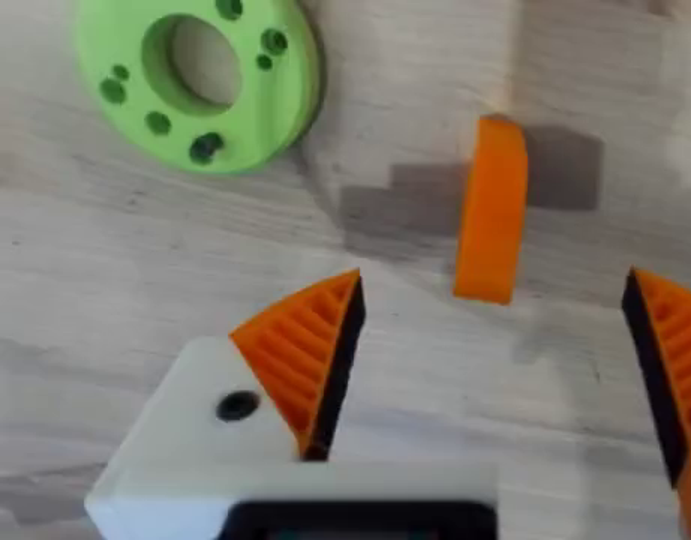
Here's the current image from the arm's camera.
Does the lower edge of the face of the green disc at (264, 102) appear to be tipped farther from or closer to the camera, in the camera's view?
farther
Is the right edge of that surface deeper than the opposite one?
no
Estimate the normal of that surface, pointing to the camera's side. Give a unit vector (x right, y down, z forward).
[-0.22, 0.46, -0.86]
